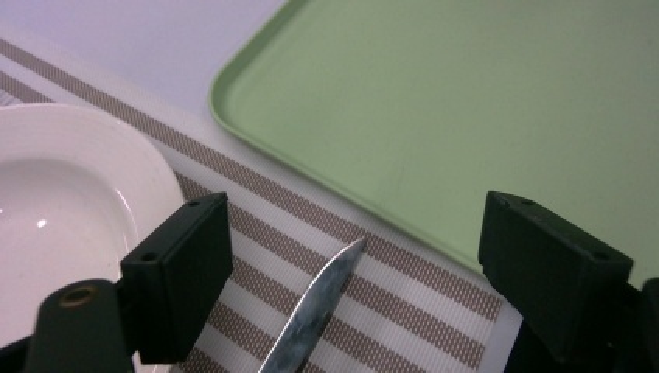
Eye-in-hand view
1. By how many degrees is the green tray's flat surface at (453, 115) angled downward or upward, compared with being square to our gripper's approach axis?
42 deg upward
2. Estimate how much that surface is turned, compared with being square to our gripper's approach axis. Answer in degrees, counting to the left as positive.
8
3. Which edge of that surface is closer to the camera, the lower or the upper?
The lower edge
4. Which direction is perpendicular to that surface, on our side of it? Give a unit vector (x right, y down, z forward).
[-0.10, -0.42, -0.90]
